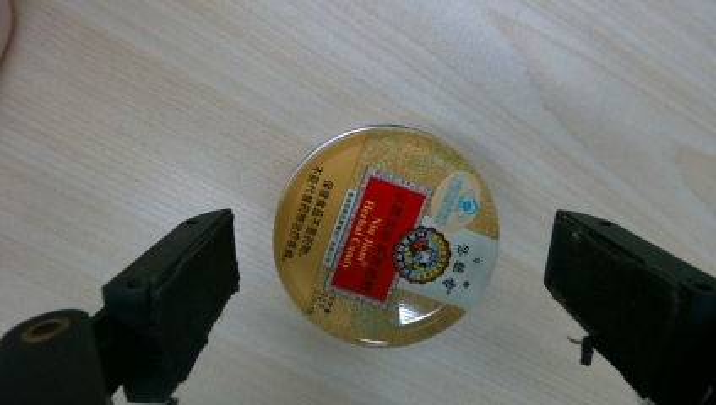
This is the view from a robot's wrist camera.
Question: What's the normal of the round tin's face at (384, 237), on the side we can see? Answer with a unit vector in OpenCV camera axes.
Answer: [0.06, 0.16, -0.99]

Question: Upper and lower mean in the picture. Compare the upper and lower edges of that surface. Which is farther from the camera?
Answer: the lower edge

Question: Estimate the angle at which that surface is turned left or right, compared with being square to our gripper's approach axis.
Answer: 3° right

